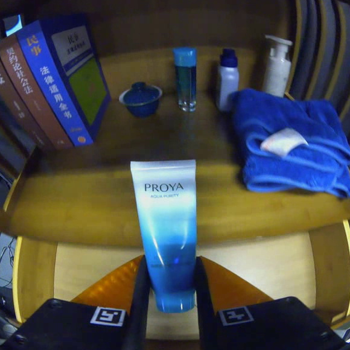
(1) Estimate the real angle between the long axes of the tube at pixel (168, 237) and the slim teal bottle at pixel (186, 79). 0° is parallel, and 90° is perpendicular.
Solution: 56 degrees
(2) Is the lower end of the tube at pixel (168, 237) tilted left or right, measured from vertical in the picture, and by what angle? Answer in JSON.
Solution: {"direction": "right", "degrees": 5}
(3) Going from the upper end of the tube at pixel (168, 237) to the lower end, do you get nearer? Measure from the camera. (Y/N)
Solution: N
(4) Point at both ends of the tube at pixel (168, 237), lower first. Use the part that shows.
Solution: (175, 313) and (162, 160)
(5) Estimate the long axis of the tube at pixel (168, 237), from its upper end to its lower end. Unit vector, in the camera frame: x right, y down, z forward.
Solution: (0.06, 0.99, 0.10)
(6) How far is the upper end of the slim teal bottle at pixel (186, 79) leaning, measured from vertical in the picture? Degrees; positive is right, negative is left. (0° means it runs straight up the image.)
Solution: -3
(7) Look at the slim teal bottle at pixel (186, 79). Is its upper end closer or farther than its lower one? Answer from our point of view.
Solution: closer
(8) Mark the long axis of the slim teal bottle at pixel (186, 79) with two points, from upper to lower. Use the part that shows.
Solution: (184, 47) and (187, 111)
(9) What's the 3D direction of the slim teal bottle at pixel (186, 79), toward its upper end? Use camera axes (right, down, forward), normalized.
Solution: (-0.07, -0.47, -0.88)
